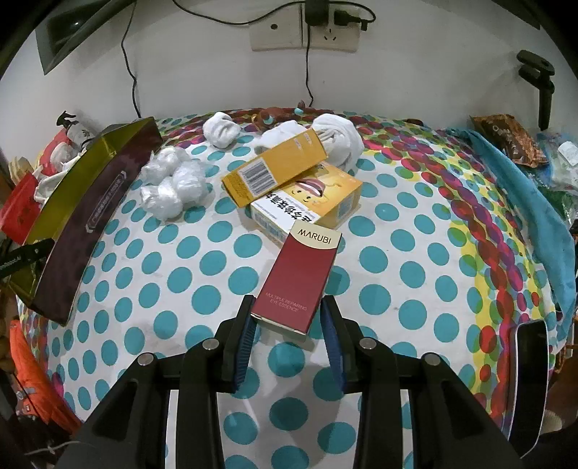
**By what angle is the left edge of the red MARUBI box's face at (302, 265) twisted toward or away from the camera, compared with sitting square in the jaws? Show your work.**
Normal (right, down, forward): (0.01, -0.53, -0.84)
Line between the fingertips: (1.00, 0.00, 0.00)
Result: 0°.

